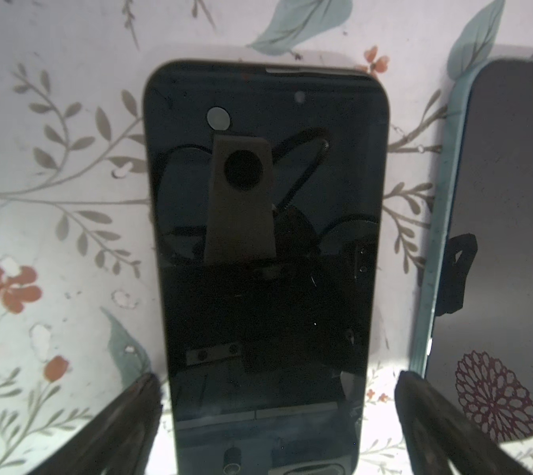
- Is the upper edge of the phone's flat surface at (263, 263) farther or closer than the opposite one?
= Closer.
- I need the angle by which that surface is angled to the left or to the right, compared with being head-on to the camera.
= Right by 4°.
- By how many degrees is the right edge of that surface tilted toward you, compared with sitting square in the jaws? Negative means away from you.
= -7
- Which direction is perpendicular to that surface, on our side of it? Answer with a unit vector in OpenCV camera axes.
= x=0.08, y=0.24, z=-0.97
